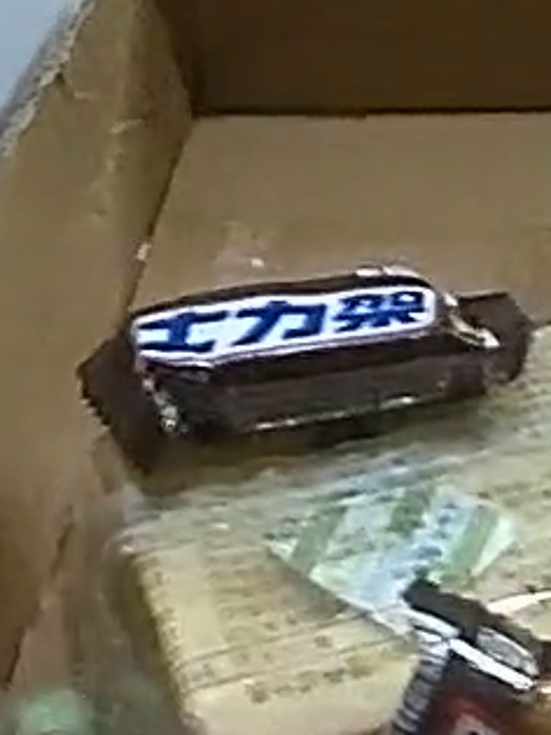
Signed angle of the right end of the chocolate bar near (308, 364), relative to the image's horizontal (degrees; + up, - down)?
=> 8
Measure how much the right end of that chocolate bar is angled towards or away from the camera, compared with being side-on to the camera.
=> away by 7°
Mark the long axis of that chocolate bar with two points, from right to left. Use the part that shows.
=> (532, 329) and (83, 389)
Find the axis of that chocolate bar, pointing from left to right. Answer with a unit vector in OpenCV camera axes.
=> x=0.99, y=-0.14, z=0.10
